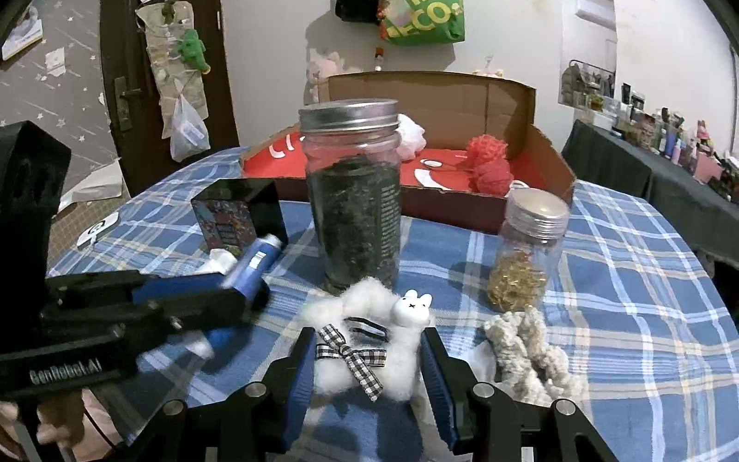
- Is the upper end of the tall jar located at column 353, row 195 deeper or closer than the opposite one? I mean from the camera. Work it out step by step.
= Ends: upper column 346, row 100; lower column 361, row 292
Axis, lower to upper (right, down, forward): x=-0.04, y=-0.86, z=-0.51
Result: closer
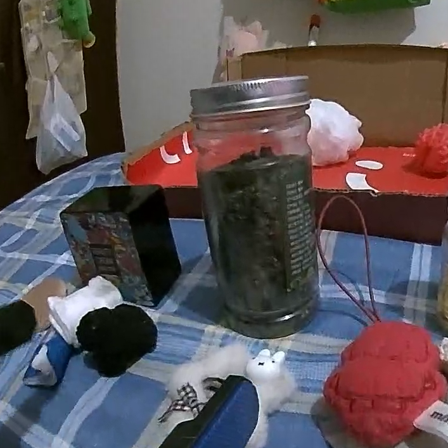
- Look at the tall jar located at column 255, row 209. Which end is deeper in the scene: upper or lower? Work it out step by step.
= Ends: upper column 240, row 80; lower column 280, row 337
Axis, lower to upper (right, down, forward): x=-0.20, y=-0.91, z=-0.36
Result: lower
